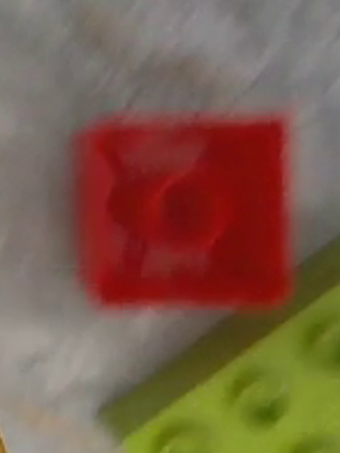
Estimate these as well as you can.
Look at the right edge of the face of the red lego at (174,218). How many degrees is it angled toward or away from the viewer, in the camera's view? 6 degrees away
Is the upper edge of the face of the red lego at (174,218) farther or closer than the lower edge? closer
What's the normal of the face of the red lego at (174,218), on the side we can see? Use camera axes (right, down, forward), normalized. [0.10, 0.19, -0.98]
